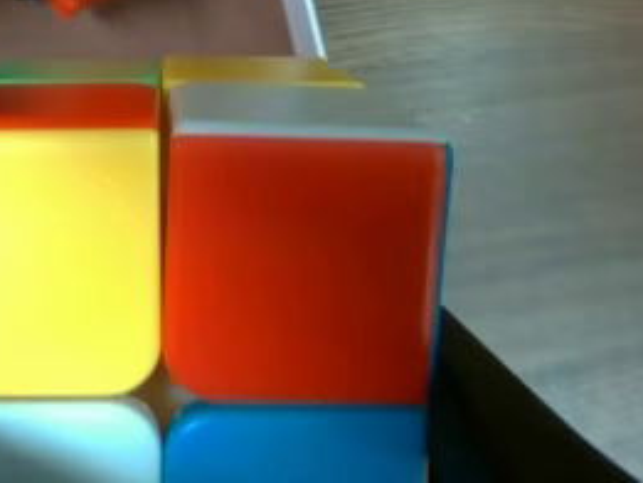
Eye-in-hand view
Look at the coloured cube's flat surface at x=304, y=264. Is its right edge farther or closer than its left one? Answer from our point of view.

Farther

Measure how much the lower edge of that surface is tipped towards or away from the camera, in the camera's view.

21° away from the camera

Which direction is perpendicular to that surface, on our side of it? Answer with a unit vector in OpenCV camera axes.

x=0.17, y=0.34, z=-0.93

